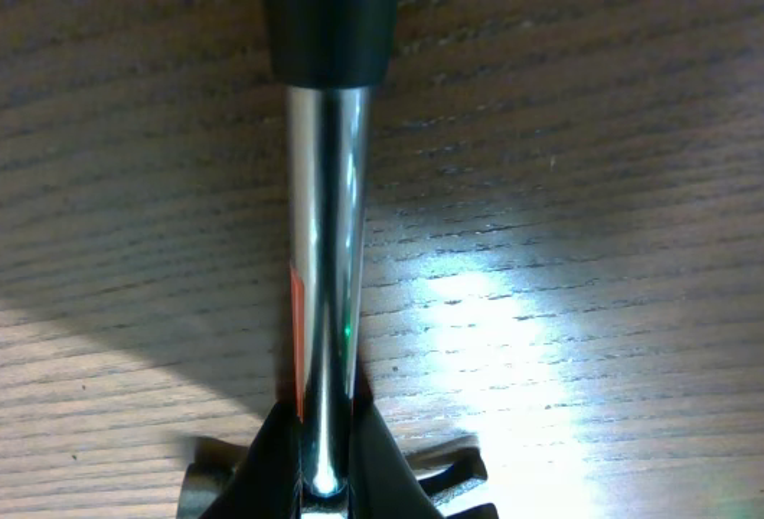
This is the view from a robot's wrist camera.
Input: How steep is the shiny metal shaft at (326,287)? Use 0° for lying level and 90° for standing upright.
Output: 3 degrees.
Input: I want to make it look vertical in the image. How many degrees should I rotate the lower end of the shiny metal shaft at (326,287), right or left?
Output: Turn it right by 1 degree.
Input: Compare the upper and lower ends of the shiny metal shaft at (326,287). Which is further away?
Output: The lower end.
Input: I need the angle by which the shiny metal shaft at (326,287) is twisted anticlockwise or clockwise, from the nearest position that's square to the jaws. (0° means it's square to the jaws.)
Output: 0 degrees.
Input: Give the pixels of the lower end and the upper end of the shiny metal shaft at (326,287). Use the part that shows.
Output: (324,496) and (329,87)
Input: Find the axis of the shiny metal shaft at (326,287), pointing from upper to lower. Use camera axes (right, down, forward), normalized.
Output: x=-0.07, y=0.84, z=0.53
